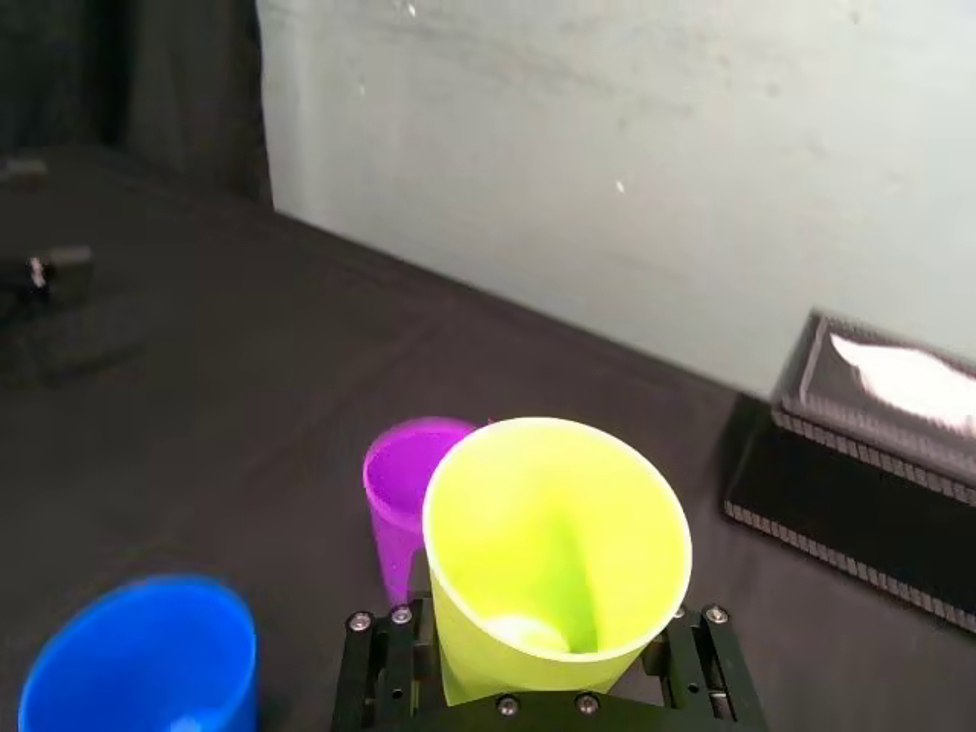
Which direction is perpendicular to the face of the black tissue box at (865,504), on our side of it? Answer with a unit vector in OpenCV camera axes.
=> [-0.54, 0.46, -0.71]
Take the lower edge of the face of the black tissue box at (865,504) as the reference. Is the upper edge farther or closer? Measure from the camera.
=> closer
